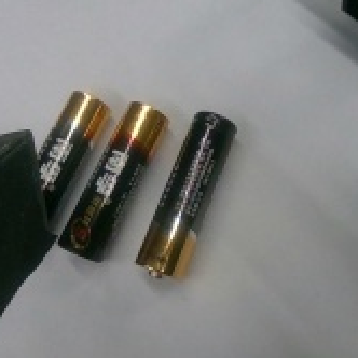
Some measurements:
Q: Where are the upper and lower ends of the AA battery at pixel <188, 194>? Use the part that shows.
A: <218, 115> and <157, 277>
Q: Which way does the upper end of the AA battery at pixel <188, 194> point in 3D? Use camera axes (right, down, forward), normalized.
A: (0.35, -0.92, 0.15)
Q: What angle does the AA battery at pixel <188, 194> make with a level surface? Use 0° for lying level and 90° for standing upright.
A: 2°.
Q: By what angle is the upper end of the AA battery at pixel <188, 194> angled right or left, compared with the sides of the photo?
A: 21° right.
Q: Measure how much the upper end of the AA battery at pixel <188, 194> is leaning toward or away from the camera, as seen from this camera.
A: 8° away from the camera.
